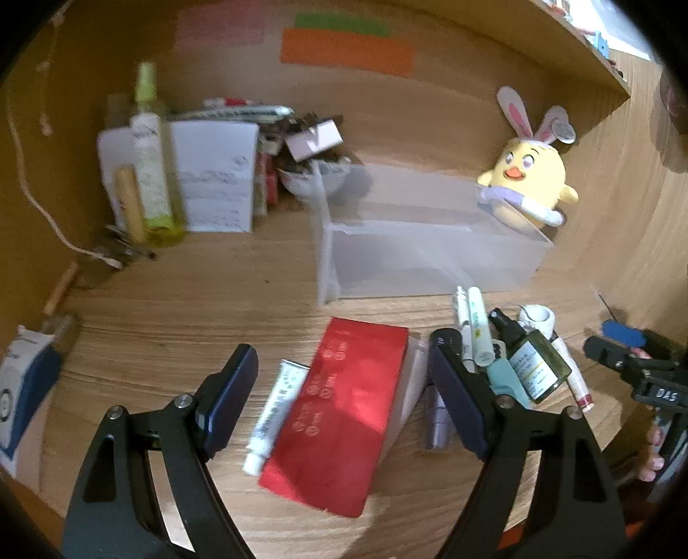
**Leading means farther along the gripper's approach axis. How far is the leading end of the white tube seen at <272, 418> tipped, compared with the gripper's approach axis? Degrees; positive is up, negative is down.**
20

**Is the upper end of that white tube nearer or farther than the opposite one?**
Farther

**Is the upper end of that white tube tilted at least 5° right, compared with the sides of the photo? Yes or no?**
Yes

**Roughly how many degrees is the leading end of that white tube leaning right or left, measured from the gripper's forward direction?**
15° right

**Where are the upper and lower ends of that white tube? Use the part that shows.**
<297, 362> and <248, 474>

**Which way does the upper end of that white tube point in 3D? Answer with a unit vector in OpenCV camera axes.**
(0.23, -0.56, 0.80)

